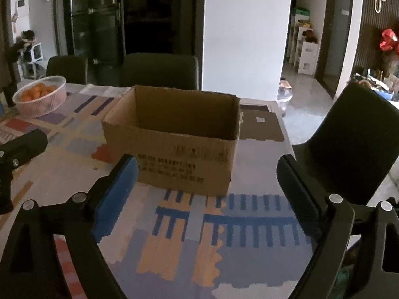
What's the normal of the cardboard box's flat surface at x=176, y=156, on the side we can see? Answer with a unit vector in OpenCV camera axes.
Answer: x=-0.19, y=0.68, z=-0.71
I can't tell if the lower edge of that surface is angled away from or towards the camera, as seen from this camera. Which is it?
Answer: Away
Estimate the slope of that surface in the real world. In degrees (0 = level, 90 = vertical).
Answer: 88 degrees
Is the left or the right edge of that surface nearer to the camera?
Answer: Right
